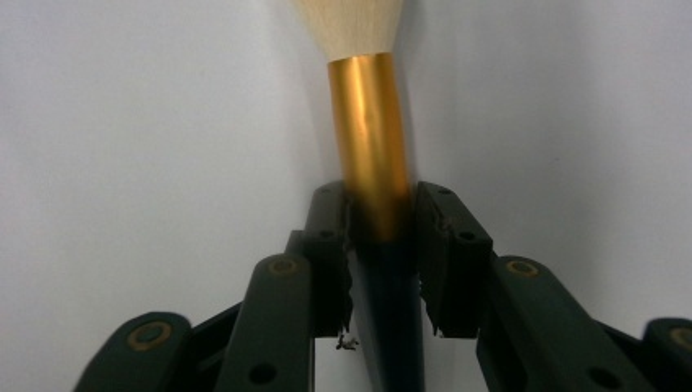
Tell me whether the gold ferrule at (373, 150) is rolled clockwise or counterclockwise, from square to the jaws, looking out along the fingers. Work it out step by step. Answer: Ends: upper (358, 56); lower (388, 240)
Axis, lower to upper (right, down, forward): (-0.18, -0.97, -0.19)
Fingers: (-0.01, -0.31, 0.95)
Result: counterclockwise
